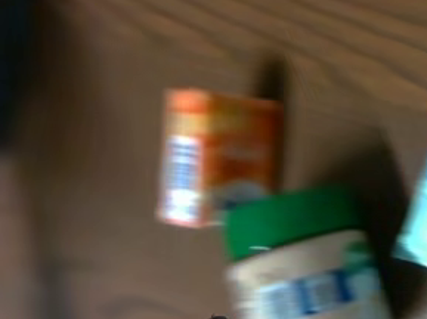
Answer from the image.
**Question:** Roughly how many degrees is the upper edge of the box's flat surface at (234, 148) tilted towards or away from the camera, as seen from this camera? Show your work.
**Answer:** Normal (right, down, forward): x=0.53, y=0.09, z=-0.84
Result: towards the camera by 5°

